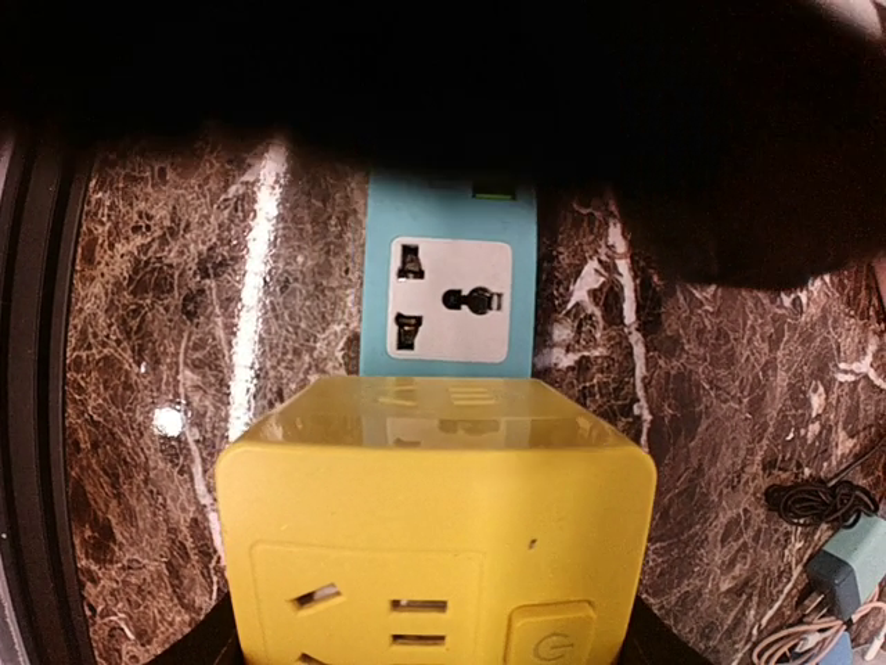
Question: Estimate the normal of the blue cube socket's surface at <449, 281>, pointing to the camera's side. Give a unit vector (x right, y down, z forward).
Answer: x=0.02, y=0.03, z=-1.00

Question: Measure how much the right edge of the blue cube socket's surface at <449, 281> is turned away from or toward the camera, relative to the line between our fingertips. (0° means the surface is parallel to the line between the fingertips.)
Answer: 0 degrees

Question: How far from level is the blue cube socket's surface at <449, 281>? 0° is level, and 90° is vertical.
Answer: 1 degree

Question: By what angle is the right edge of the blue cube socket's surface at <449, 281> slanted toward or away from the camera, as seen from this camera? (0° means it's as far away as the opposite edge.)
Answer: 2 degrees away

